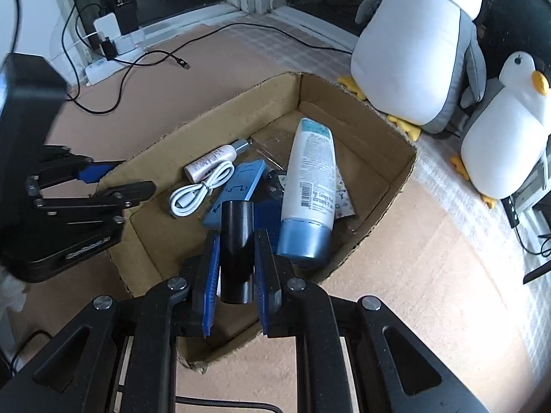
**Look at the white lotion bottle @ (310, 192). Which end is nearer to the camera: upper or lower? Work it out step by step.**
Ends: upper (314, 118); lower (301, 265)
Axis, lower to upper (right, down, forward): x=0.15, y=-0.89, z=0.42
Result: lower

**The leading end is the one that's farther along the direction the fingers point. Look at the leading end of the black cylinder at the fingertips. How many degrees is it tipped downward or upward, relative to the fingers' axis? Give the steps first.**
Ends: upper (237, 200); lower (237, 303)
Axis, lower to upper (right, down, forward): x=-0.03, y=-0.99, z=0.11
Fingers: x=-0.15, y=-0.38, z=0.91
Result: 61 degrees up

